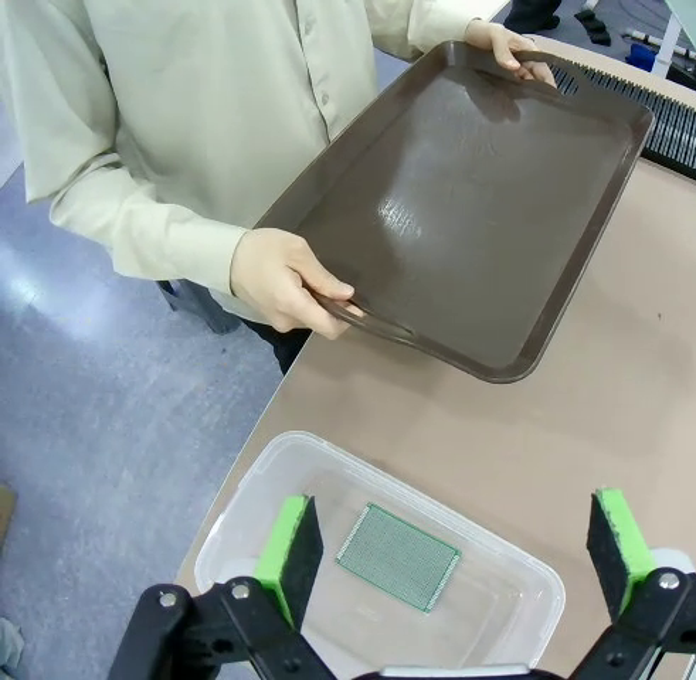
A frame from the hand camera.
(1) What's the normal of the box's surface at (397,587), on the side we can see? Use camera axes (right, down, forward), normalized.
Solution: [-0.17, -0.41, -0.90]
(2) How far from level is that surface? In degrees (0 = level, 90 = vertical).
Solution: 1 degree.
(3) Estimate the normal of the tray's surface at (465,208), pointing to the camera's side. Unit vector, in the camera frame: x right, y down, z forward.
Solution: [-0.26, -0.40, -0.88]
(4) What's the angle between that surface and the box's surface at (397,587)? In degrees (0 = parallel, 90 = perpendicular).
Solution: 5 degrees.
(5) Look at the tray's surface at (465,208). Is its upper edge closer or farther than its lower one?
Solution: Farther.
